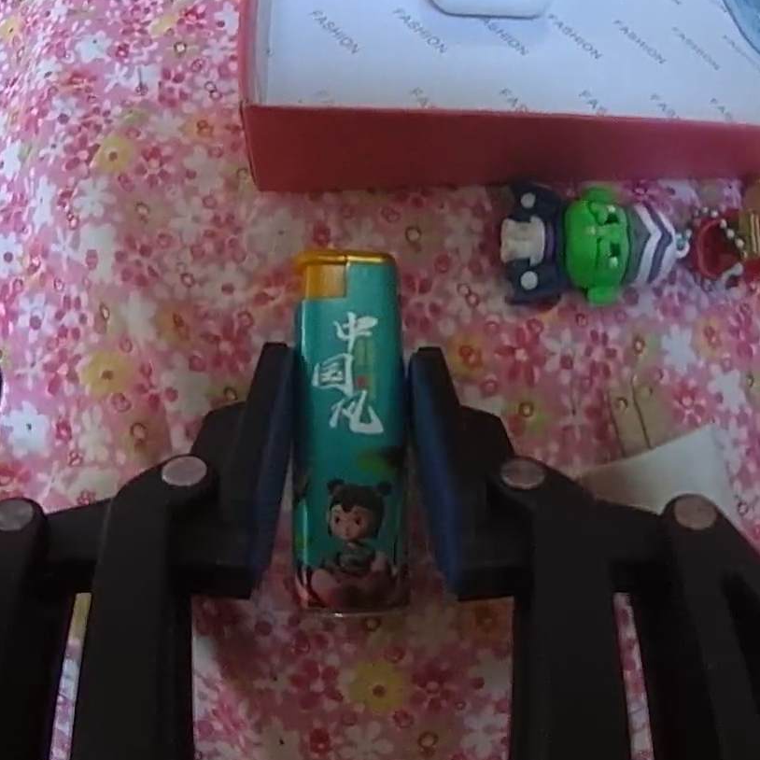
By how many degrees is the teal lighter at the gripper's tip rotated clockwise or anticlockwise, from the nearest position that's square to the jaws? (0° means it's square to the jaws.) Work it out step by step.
Ends: upper (x=347, y=250); lower (x=351, y=613)
Axis, lower to upper (right, down, forward): (-0.03, -0.99, 0.16)
Fingers: (-0.06, -0.52, 0.85)
Result: 1° anticlockwise
